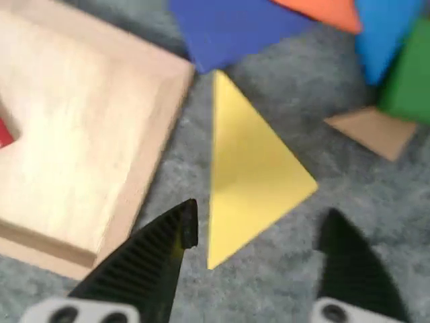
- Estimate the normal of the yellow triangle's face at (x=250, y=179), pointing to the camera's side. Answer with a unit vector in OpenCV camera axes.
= x=0.02, y=0.32, z=-0.95
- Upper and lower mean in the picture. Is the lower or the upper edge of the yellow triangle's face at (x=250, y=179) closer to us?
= The upper edge.
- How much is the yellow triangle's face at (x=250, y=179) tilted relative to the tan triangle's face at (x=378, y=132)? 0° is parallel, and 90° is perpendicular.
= 2°.
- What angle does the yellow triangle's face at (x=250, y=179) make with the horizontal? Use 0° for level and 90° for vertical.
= 2°.
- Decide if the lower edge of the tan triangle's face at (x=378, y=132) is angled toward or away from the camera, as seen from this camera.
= Away from the camera.
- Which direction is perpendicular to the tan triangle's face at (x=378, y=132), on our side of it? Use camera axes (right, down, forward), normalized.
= x=-0.02, y=0.33, z=-0.95
